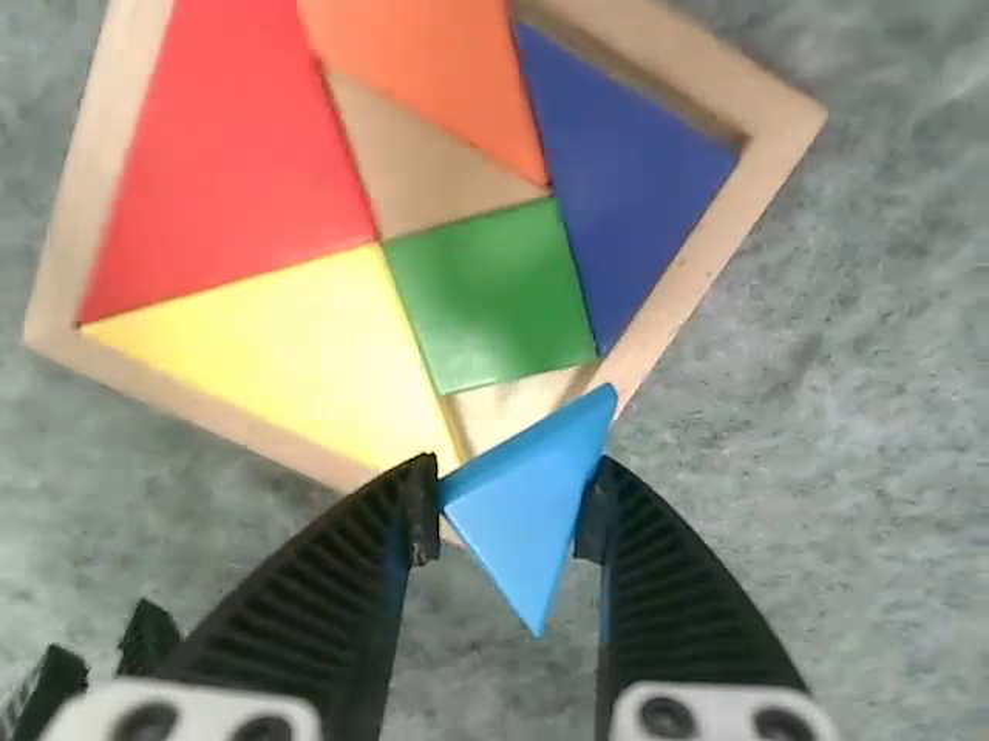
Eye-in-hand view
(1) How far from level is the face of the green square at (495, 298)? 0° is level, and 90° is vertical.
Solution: 0 deg
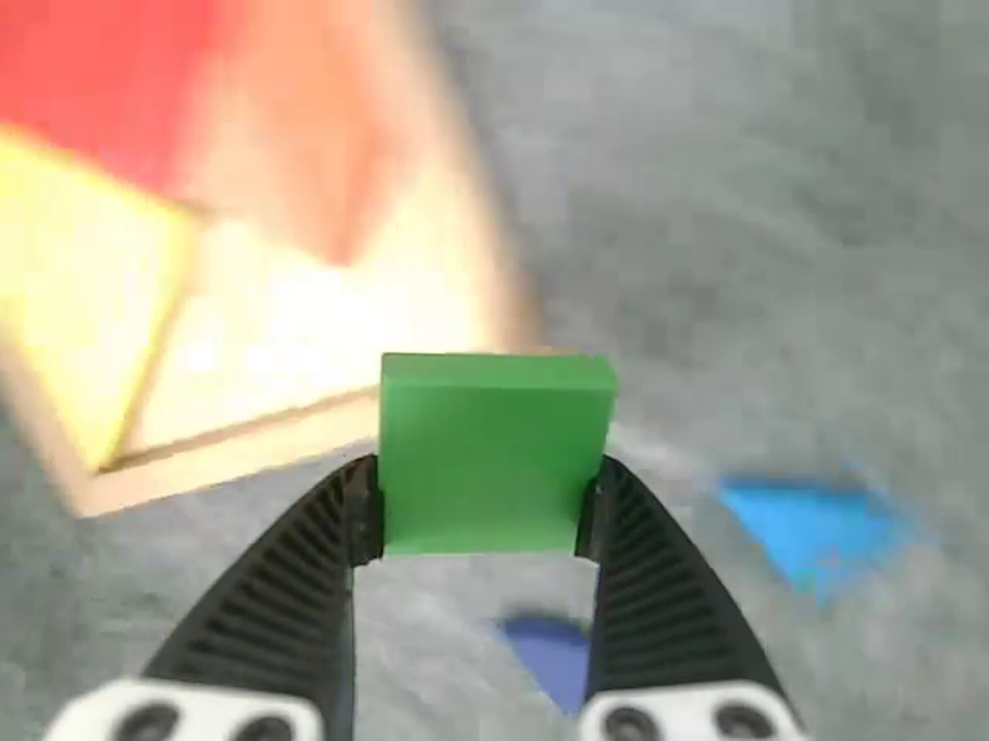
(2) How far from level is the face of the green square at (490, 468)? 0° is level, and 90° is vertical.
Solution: 14 deg
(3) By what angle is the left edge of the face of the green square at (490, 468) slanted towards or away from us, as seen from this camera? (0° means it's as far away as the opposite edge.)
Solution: 4 deg towards
